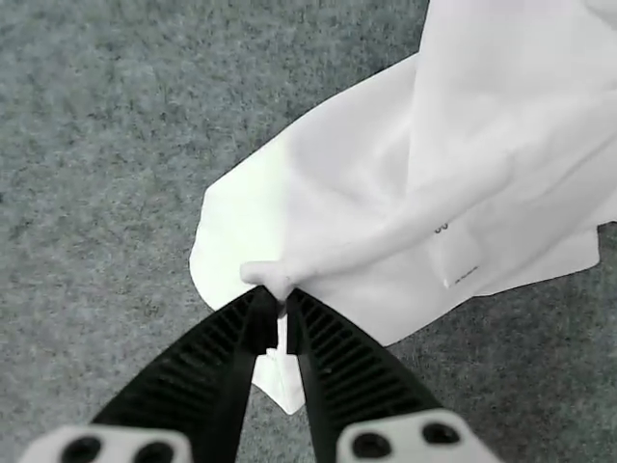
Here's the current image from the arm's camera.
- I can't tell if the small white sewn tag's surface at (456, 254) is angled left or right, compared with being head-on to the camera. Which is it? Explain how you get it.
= Normal (right, down, forward): (0.10, 0.39, -0.91)
Result: right
